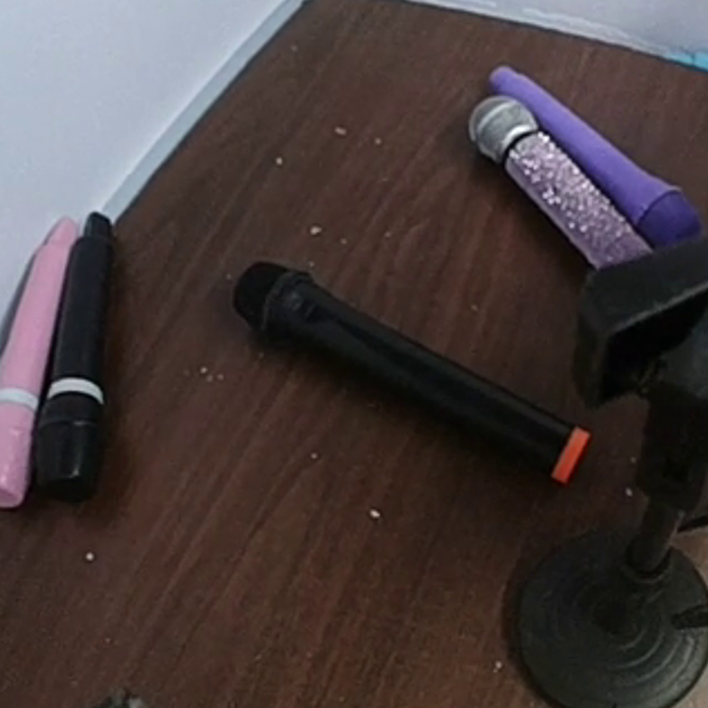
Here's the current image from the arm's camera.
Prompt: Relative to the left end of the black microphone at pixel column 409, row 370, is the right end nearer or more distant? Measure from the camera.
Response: Nearer

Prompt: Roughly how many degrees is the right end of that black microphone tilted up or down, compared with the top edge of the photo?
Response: Down by 28°

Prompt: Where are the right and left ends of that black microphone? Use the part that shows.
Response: column 579, row 459 and column 239, row 279

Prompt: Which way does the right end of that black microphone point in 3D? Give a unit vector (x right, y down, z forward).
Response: x=0.84, y=0.45, z=-0.31

